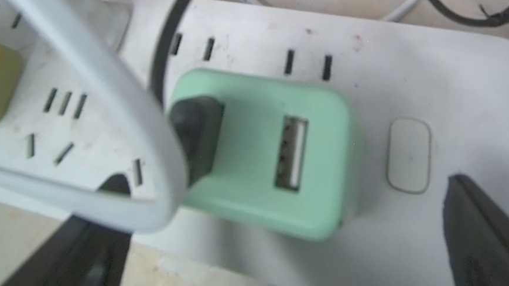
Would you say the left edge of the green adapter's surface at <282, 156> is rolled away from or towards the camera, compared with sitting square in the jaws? Away from the camera.
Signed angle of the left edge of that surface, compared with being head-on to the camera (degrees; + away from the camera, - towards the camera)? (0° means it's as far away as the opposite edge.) 11
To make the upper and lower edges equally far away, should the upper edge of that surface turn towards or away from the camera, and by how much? 0°.
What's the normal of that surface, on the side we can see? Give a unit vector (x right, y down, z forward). x=-0.25, y=-0.02, z=-0.97
